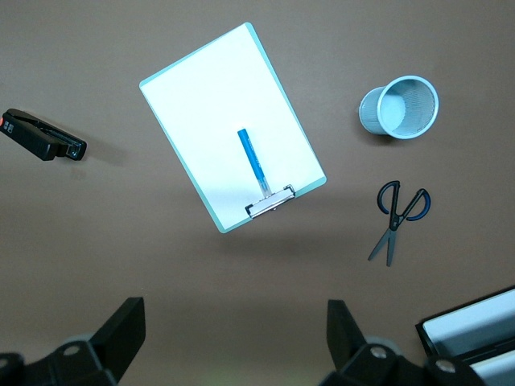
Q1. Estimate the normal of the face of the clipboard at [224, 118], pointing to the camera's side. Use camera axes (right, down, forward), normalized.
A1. x=-0.03, y=0.17, z=-0.99

